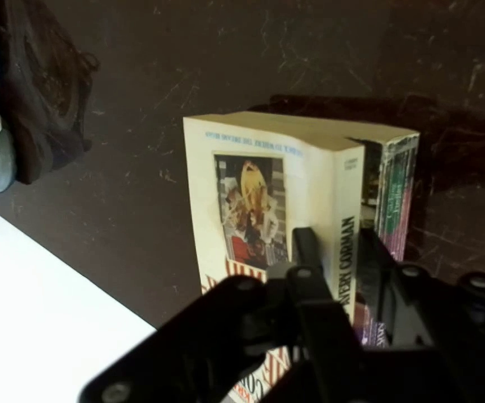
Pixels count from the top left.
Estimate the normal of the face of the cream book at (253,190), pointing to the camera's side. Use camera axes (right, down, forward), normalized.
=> [-0.72, 0.27, -0.64]
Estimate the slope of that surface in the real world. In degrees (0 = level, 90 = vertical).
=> 9°
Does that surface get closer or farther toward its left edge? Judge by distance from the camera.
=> farther
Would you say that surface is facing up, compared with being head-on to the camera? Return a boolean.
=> false
